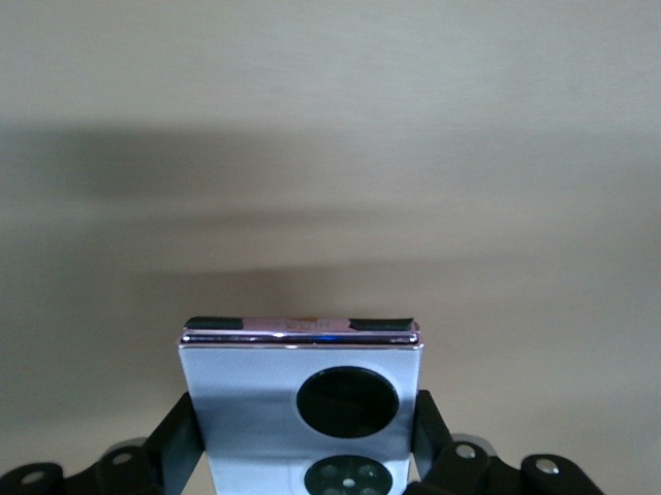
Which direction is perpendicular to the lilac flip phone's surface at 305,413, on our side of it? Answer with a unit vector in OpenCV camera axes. (-0.07, 0.39, -0.92)
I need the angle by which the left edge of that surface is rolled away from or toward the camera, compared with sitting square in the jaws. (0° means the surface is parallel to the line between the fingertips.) away by 4°
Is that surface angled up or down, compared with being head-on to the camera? down
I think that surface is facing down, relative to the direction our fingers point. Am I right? yes
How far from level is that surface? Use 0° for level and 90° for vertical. 15°
